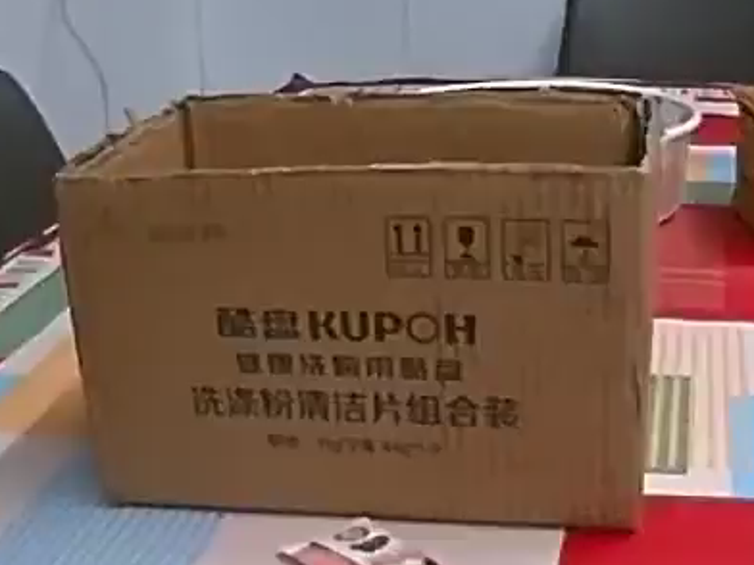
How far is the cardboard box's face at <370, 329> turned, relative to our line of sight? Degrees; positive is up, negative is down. -24
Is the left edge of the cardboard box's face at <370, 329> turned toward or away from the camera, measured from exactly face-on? Away from the camera
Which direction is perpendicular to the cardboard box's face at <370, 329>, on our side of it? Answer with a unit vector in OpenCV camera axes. x=-0.23, y=0.36, z=-0.90
